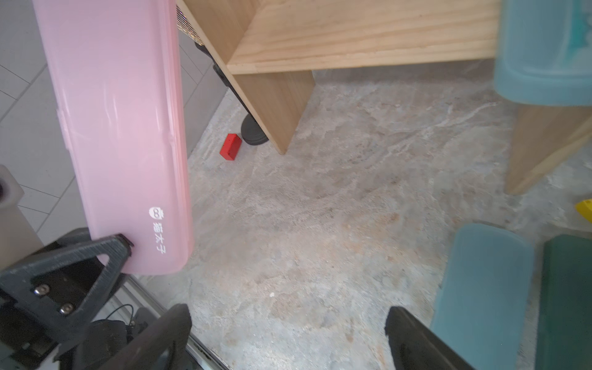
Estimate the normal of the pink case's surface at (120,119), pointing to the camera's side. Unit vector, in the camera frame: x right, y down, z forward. [0.04, 0.23, -0.97]
